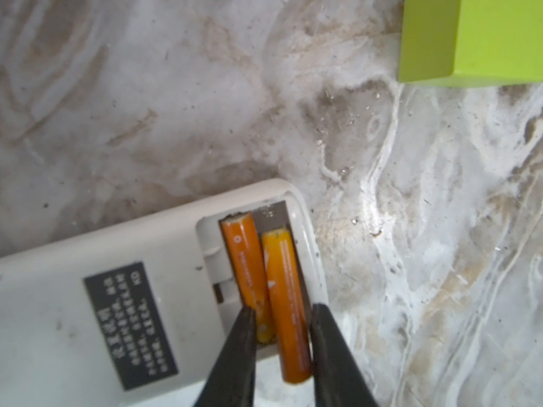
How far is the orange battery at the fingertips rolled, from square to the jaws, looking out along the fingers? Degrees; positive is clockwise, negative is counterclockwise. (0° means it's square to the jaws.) -12
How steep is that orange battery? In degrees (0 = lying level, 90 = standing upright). 16 deg.
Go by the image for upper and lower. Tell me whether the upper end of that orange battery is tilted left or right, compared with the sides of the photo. Left.
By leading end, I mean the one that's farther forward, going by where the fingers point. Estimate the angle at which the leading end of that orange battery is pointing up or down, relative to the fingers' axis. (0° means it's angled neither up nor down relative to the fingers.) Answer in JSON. {"direction": "up", "degrees": 57}
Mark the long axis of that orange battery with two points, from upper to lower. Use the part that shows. <275, 229> and <299, 382>
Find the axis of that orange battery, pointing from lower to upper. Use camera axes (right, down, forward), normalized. [-0.17, -0.98, -0.03]
